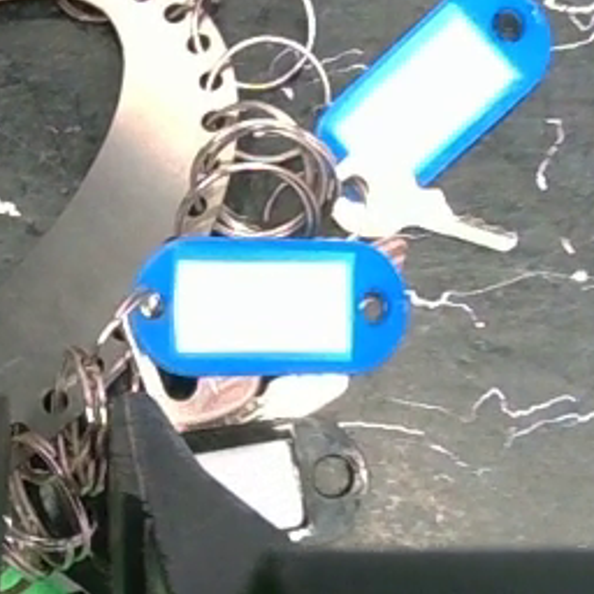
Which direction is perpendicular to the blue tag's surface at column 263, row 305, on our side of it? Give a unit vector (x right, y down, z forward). x=0.41, y=-0.04, z=-0.91
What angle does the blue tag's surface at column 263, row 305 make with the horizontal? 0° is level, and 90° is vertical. 24°
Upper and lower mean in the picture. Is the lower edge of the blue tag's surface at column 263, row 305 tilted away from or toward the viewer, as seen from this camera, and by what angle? 2° toward
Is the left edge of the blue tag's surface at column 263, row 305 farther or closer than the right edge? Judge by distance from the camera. Closer
